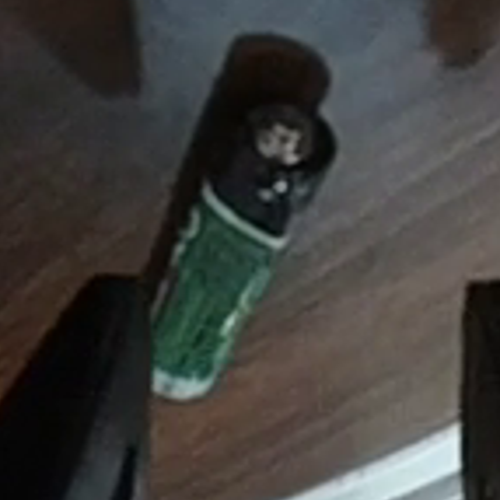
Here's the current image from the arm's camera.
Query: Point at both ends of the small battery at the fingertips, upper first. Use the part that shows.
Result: 296,104 and 160,395
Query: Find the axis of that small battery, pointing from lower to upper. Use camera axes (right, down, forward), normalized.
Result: [0.30, -0.65, -0.70]
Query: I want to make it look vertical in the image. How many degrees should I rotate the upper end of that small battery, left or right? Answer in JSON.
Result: {"turn": "left", "degrees": 25}
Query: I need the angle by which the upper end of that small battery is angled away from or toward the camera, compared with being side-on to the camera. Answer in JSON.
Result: {"direction": "toward", "degrees": 46}
